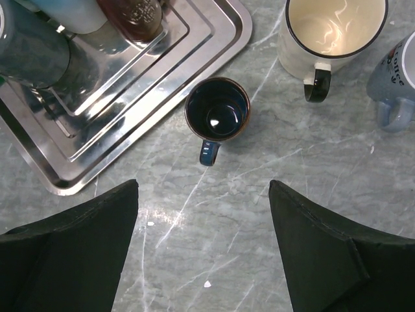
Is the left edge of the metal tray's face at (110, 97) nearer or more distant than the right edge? More distant.
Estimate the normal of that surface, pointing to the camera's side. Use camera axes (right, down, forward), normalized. (-0.14, -0.01, -0.99)
